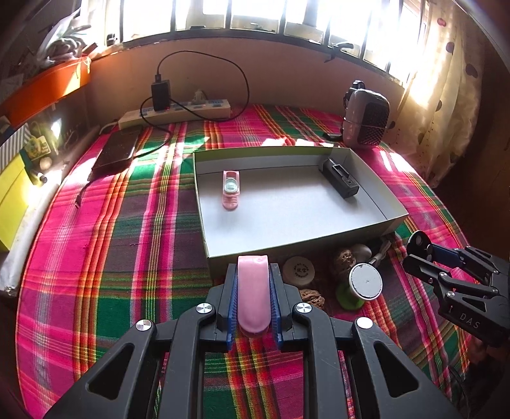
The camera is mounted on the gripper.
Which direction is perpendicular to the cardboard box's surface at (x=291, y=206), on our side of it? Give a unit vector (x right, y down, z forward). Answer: [0.11, -0.68, -0.73]
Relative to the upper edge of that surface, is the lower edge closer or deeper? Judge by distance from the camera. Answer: closer
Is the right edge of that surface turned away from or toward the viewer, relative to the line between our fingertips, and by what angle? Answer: away from the viewer by 5°
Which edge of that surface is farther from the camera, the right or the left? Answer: the right edge
